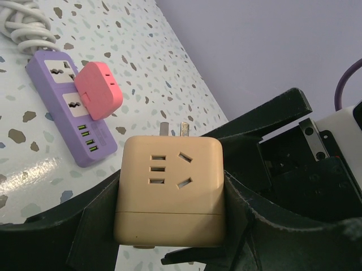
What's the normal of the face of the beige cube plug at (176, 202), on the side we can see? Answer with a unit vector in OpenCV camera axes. (-0.01, -0.41, -0.91)
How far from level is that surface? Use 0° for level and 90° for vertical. 48 degrees.
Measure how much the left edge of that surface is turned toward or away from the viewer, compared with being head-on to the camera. Away from the viewer by 2 degrees.
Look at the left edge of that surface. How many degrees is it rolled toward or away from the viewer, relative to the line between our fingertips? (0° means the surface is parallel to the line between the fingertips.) Away from the viewer by 1 degree.
